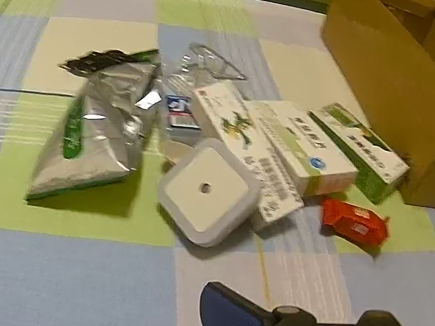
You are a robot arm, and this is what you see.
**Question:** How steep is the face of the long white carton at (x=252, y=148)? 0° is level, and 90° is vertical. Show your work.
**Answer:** Normal (right, down, forward): [0.29, -0.43, -0.85]
Up: [0.27, -0.69, -0.68]
Result: 18°

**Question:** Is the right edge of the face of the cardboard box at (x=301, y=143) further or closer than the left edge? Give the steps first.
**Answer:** Normal (right, down, forward): [0.22, -0.78, -0.58]
Result: Further

